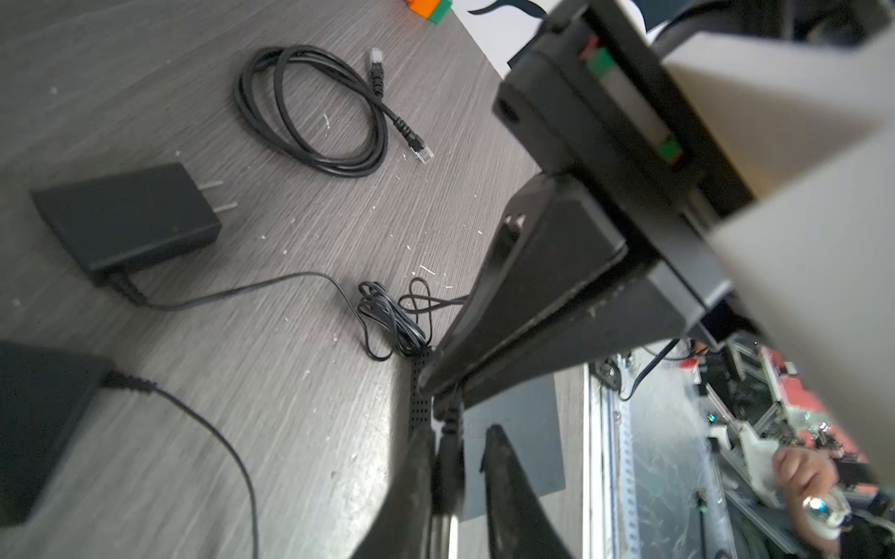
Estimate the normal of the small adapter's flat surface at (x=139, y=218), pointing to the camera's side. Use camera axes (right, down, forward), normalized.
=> x=0.64, y=-0.28, z=-0.71
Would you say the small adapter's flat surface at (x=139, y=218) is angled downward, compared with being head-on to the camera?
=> no
